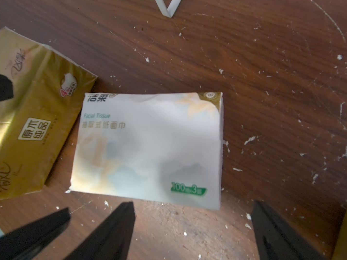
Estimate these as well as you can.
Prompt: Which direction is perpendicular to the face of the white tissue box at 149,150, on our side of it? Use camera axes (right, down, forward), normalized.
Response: x=-0.21, y=-0.08, z=-0.97

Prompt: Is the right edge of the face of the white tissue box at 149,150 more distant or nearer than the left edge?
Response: nearer

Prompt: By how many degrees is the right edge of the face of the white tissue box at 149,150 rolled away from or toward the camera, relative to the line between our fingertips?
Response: toward the camera by 7 degrees

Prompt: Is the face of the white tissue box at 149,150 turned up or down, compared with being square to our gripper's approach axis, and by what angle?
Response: up by 35 degrees

